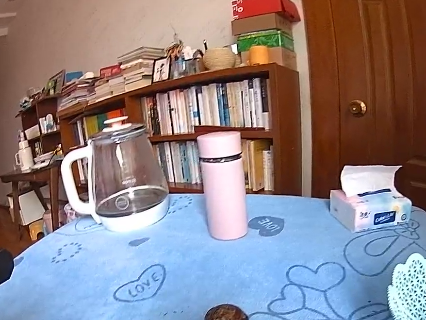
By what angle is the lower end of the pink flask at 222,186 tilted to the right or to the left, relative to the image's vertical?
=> To the right by 5 deg.
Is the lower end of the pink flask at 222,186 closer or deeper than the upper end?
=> Deeper.
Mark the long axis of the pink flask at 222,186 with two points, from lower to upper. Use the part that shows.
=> 227,240 and 218,131
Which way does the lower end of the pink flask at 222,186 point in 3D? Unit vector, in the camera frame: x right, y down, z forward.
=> x=0.09, y=0.98, z=0.19
